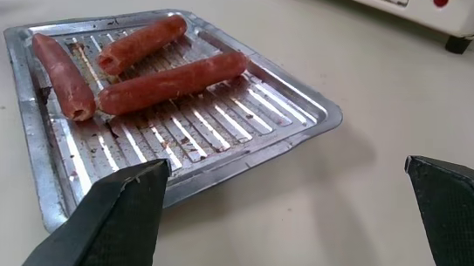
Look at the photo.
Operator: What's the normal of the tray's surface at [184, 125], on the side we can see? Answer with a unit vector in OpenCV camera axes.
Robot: [0.00, -0.80, -0.59]
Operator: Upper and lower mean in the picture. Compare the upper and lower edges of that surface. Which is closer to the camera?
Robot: lower
